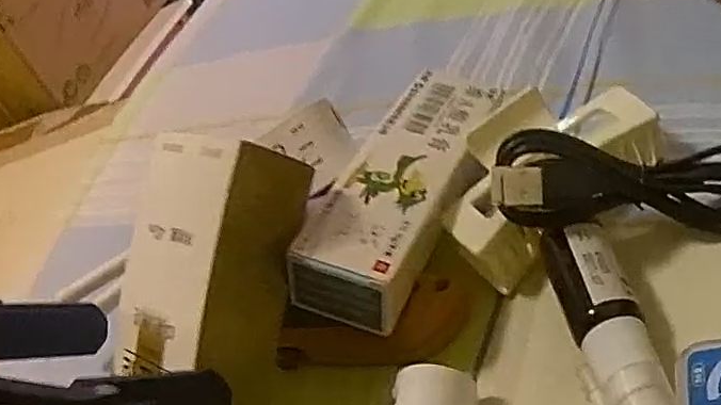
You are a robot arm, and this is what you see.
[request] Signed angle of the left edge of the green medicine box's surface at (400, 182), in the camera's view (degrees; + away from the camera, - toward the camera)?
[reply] -3
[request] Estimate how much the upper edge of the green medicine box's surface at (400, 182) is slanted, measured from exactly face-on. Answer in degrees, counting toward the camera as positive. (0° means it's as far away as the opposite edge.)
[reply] -51
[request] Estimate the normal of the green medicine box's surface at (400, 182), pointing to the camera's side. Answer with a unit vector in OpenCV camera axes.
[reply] (-0.01, -0.76, -0.65)
